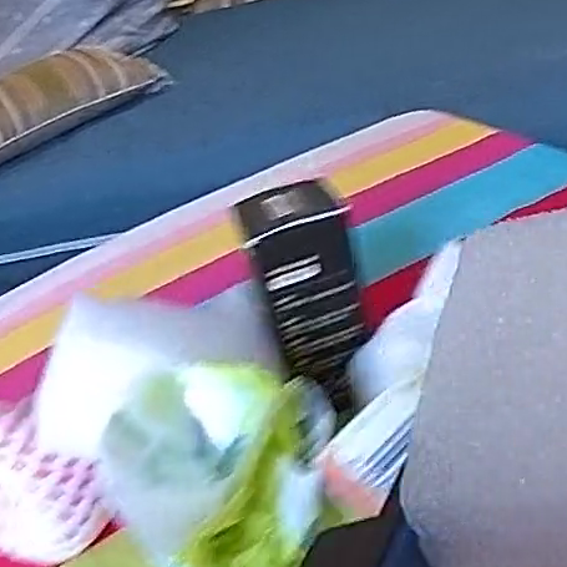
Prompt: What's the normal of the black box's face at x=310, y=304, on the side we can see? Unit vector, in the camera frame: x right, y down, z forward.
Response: x=0.23, y=0.39, z=-0.89

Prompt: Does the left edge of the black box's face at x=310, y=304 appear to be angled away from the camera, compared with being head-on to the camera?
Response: no

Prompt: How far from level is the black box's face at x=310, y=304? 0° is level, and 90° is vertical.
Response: 88°

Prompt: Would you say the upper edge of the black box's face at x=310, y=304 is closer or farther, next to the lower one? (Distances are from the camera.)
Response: closer

